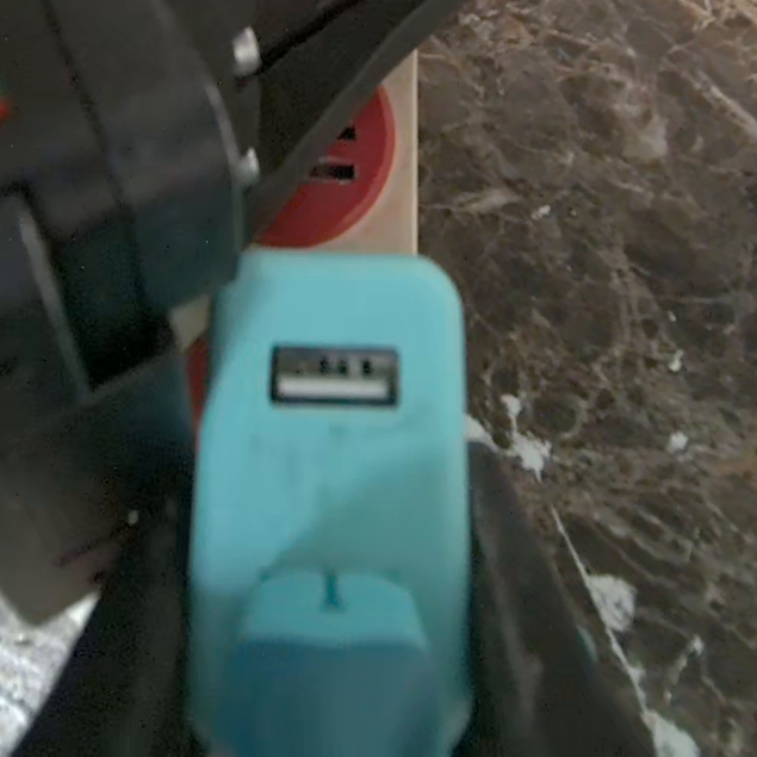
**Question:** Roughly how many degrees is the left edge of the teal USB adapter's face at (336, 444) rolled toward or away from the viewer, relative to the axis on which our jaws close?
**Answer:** Toward by 1 degree.

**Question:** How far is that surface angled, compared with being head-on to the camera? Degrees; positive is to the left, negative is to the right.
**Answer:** -2

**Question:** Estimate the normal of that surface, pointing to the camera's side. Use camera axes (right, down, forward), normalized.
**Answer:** (0.09, 0.02, -1.00)

